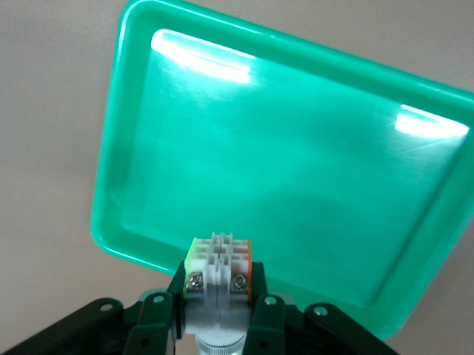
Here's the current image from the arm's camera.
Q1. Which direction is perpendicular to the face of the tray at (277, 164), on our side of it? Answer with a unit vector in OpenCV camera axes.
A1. [-0.12, 0.31, -0.95]

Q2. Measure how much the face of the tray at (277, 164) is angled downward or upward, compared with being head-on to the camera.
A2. 15° down.

